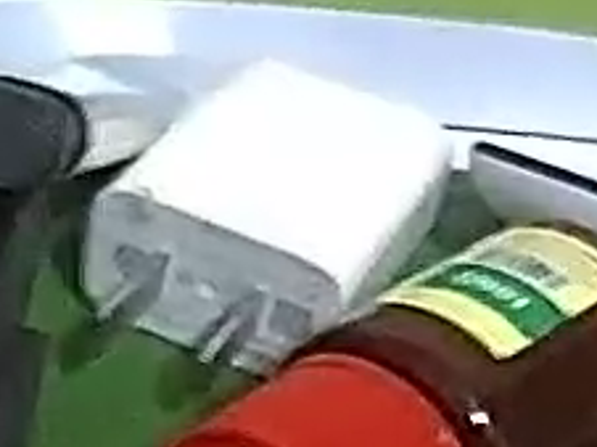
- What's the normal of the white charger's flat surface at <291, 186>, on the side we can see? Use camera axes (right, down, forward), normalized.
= (0.21, -0.79, -0.58)
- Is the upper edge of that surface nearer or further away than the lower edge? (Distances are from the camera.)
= Further away
